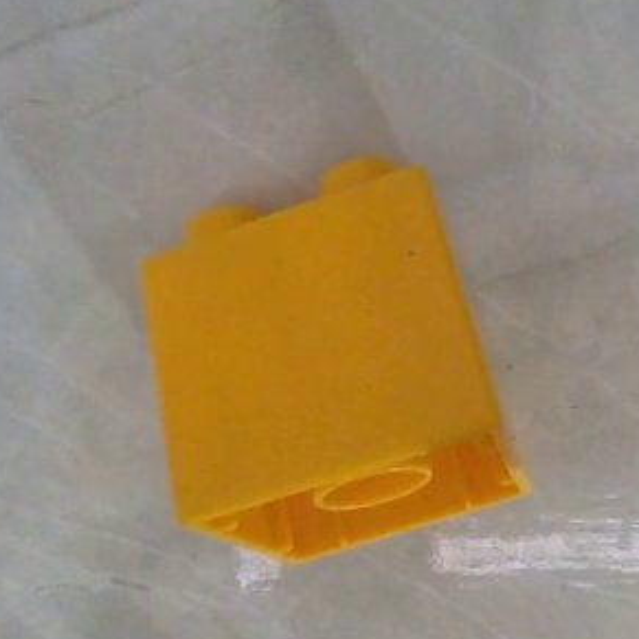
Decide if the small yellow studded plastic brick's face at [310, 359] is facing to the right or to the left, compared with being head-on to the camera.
to the left

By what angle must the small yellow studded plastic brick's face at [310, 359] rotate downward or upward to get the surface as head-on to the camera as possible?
turn it downward by 16 degrees

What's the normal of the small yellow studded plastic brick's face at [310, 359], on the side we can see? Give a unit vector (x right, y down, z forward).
(-0.28, -0.31, -0.91)

